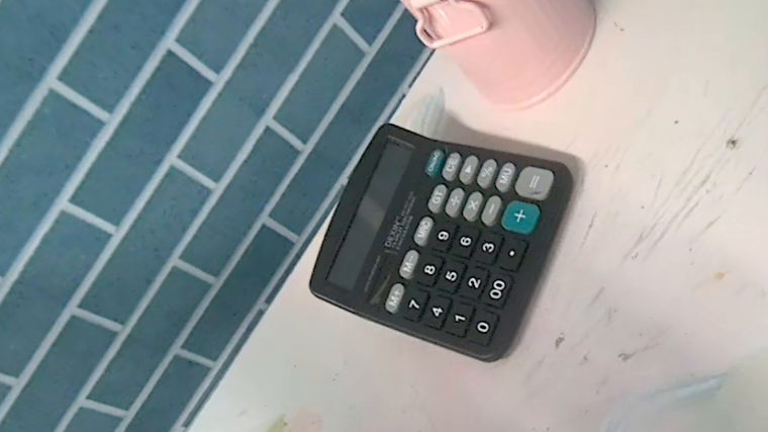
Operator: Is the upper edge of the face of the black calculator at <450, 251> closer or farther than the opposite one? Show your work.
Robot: Normal (right, down, forward): [-0.55, -0.44, -0.71]
Result: farther
